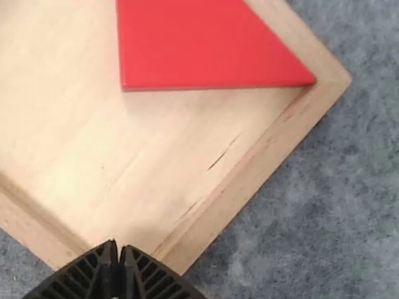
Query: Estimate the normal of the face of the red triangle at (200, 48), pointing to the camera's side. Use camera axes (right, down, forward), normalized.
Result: x=0.25, y=-0.01, z=-0.97
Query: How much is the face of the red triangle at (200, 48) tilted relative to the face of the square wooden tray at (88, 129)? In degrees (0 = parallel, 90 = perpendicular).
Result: 1 deg
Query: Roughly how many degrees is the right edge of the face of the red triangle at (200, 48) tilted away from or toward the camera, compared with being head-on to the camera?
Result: 15 deg away
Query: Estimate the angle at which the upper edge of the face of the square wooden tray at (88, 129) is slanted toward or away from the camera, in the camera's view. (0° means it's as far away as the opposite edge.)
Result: 4 deg away
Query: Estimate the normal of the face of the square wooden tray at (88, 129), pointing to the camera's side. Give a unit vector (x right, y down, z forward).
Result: x=0.26, y=-0.01, z=-0.97
